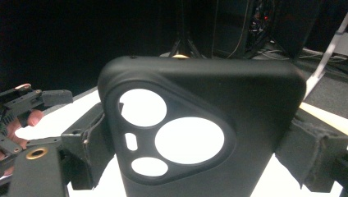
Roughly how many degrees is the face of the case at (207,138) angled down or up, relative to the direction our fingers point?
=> 10° down.
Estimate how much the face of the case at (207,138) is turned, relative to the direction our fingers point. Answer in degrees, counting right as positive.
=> -1
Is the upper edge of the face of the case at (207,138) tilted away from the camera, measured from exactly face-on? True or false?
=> False.
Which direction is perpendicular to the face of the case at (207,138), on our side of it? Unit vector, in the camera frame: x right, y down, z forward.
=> x=-0.01, y=0.46, z=-0.89
